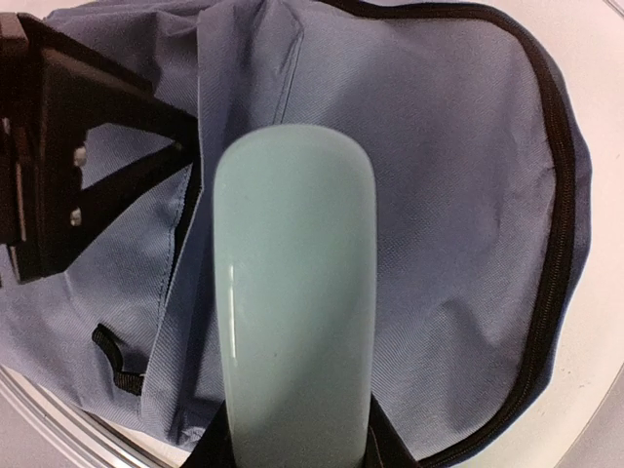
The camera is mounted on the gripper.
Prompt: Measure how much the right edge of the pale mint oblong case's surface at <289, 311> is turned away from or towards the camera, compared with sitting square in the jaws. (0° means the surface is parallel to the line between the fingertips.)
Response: away from the camera by 2°

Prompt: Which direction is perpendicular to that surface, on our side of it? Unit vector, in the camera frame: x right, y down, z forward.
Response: x=0.05, y=0.01, z=-1.00

